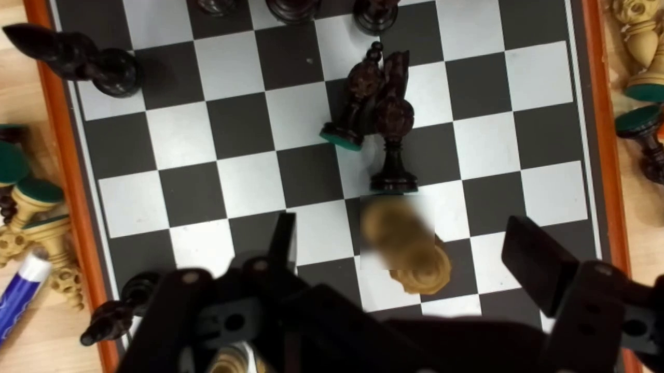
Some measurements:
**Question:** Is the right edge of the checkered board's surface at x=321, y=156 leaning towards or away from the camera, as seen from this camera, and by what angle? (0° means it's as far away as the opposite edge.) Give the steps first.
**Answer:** Normal (right, down, forward): x=0.01, y=0.08, z=-1.00
Result: 1° towards

